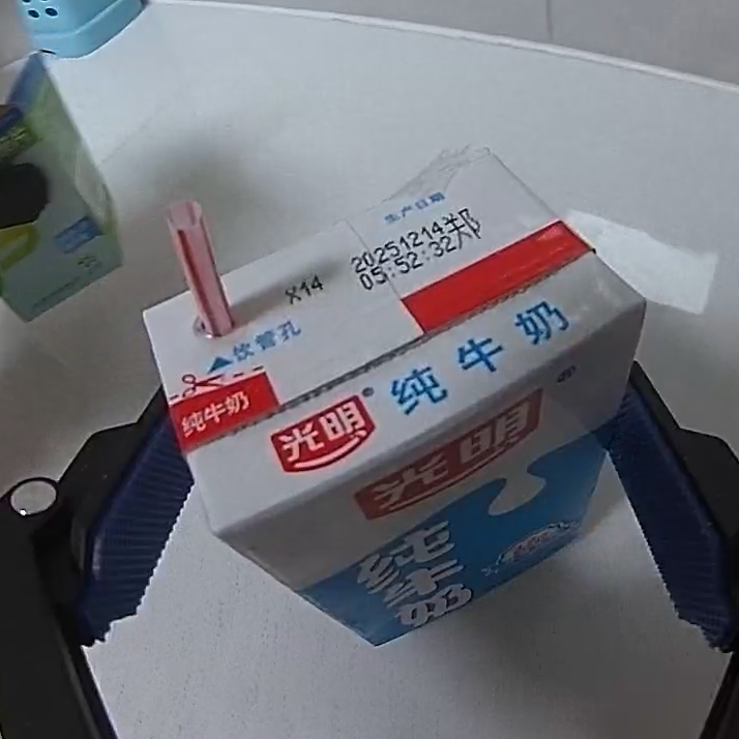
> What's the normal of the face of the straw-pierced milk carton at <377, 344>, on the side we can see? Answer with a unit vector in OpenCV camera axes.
x=-0.16, y=-0.47, z=-0.87
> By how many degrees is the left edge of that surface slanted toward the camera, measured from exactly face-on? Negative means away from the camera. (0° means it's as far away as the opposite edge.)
-10
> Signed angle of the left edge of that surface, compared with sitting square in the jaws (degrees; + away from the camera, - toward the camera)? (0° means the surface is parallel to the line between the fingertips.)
6
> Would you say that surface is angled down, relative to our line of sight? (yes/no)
No.
